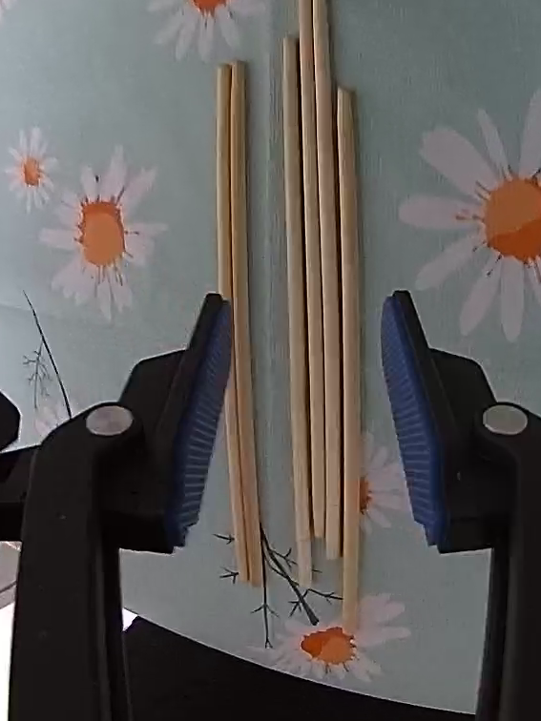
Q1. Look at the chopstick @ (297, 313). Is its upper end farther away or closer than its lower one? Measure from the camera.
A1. Closer

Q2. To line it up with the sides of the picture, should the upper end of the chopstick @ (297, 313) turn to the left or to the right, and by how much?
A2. Turn it 2° right

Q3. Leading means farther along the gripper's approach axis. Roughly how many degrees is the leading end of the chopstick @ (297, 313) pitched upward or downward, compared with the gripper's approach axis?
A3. 71° up

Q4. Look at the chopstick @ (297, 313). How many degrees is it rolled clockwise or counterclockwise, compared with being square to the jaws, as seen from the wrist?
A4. 2° CCW

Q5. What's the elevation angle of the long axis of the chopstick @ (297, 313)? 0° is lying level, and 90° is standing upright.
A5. 0°

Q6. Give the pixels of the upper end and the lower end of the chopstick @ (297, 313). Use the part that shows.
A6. (289, 37) and (305, 586)

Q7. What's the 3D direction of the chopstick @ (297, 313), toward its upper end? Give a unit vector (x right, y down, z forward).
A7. [-0.03, -0.97, -0.25]

